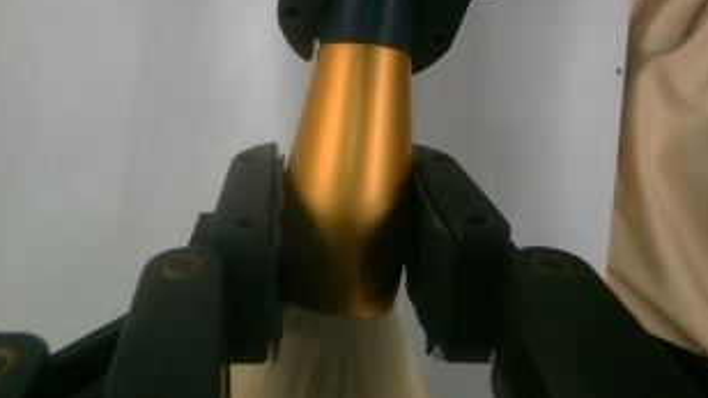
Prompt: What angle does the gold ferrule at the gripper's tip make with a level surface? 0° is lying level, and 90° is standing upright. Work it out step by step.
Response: Ends: upper (364, 45); lower (334, 314)
Axis, lower to upper (right, down, forward): x=0.11, y=-0.99, z=-0.02
Up: x=0.25, y=-0.01, z=-0.97
Result: 3 degrees

